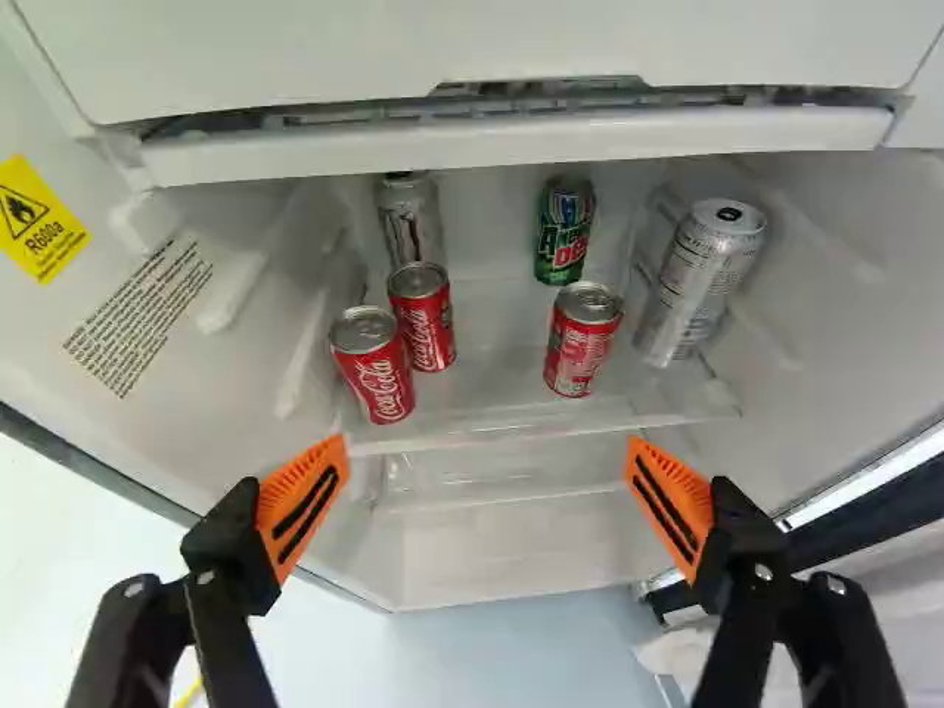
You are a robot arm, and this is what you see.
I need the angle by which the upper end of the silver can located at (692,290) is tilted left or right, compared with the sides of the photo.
Right by 30 deg
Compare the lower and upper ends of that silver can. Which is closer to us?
Upper
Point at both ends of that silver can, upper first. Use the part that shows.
(742,202) and (650,363)
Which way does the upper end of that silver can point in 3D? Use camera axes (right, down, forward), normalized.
[-0.01, -0.68, -0.74]
